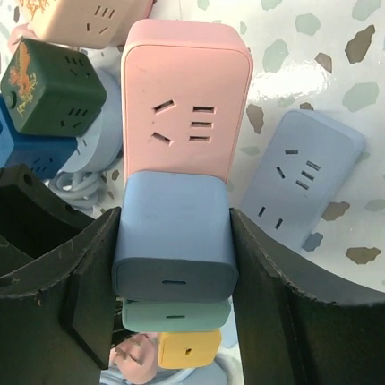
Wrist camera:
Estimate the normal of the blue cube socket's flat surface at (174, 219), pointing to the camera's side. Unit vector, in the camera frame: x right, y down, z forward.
(0.13, -0.61, -0.78)
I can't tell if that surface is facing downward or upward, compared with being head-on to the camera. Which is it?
upward
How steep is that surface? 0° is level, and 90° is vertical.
67 deg
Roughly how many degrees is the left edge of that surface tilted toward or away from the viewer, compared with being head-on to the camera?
toward the viewer by 6 deg
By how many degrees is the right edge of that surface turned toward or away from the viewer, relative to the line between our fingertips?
away from the viewer by 6 deg
